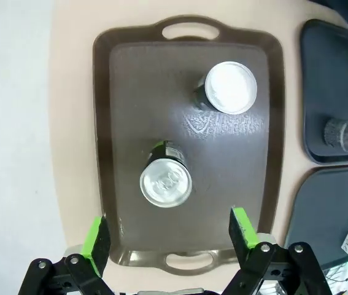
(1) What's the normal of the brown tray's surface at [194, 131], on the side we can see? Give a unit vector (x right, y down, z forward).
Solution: [0.04, 0.19, -0.98]
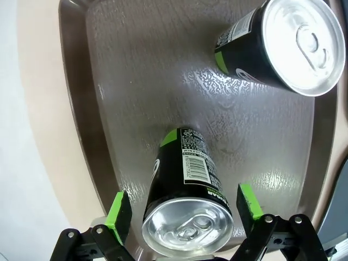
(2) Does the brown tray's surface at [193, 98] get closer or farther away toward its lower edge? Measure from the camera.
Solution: farther away
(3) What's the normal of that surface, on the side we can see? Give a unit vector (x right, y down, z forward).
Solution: [-0.01, 0.32, -0.95]
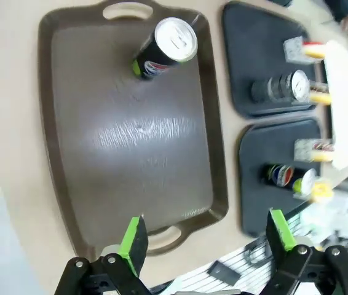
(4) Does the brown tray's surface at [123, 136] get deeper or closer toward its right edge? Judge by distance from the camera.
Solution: deeper
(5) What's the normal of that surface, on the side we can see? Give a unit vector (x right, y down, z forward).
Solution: [0.41, 0.08, -0.91]
